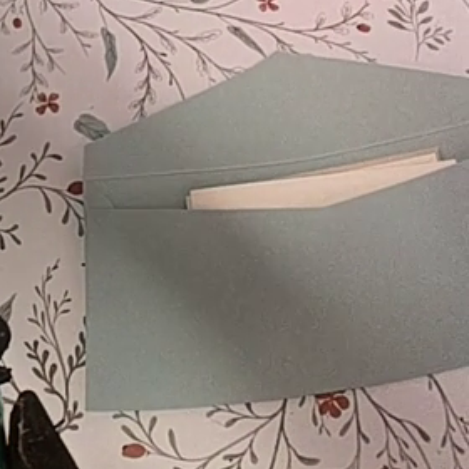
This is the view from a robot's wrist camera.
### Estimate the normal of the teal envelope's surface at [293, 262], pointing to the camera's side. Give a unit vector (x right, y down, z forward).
x=0.07, y=-0.26, z=-0.96

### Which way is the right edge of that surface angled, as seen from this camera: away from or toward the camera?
away

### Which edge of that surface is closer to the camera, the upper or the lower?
lower

